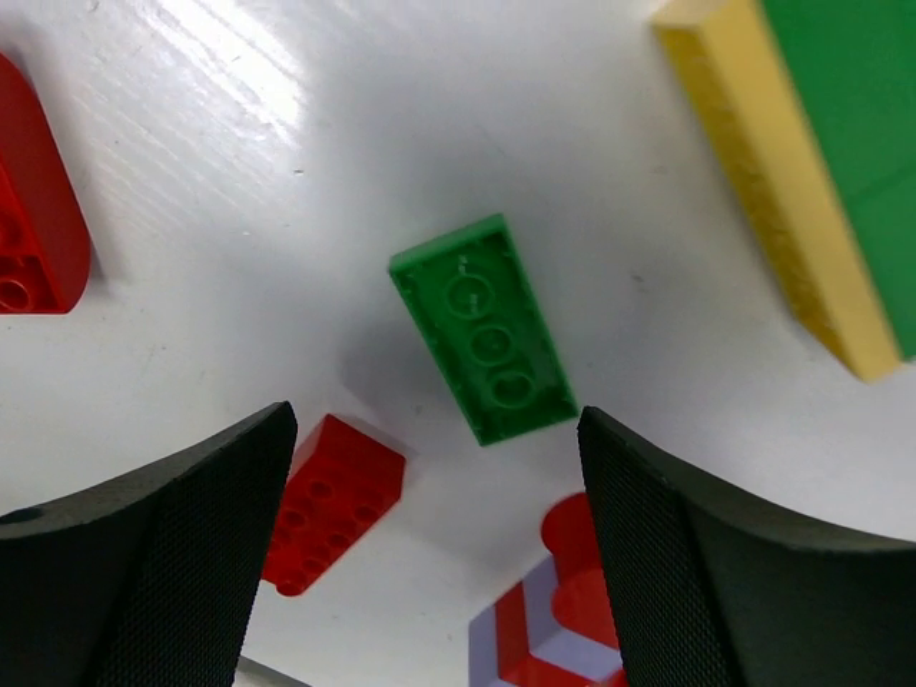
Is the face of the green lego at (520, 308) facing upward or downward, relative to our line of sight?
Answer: Downward
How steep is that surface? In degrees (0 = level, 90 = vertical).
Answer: 3°
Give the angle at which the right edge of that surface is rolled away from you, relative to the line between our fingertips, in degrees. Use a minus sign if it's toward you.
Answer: 0
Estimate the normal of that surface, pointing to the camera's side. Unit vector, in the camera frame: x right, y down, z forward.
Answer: x=-0.01, y=0.48, z=-0.88
